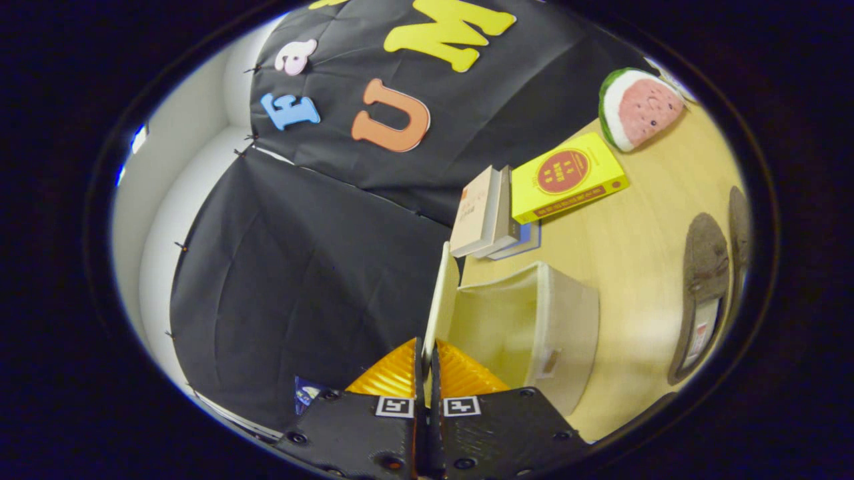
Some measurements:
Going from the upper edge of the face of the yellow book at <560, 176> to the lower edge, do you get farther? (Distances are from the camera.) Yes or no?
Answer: No.
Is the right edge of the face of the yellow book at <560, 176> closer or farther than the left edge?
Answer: Closer.
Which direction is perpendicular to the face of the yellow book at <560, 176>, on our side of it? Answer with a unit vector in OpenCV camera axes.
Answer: x=-0.82, y=-0.41, z=-0.41
